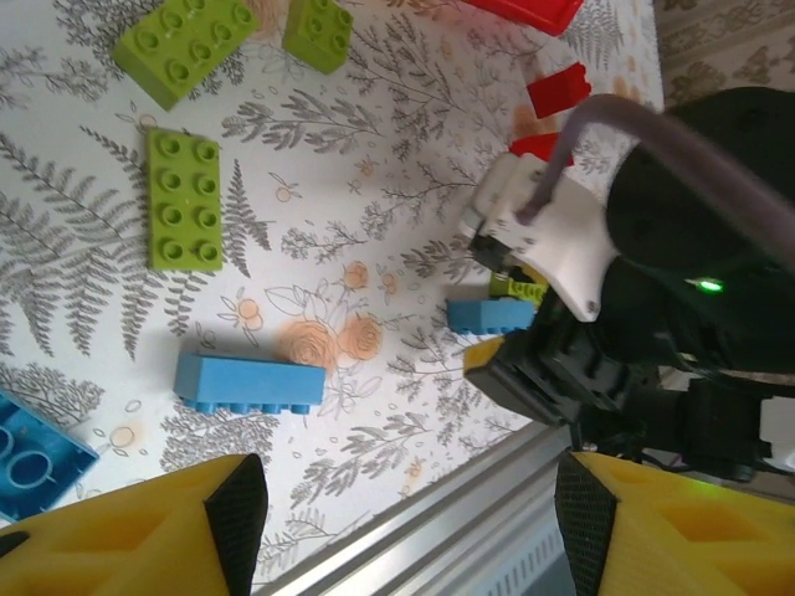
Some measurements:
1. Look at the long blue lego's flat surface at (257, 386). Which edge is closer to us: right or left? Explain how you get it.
Normal (right, down, forward): x=0.65, y=0.01, z=-0.76
Result: left
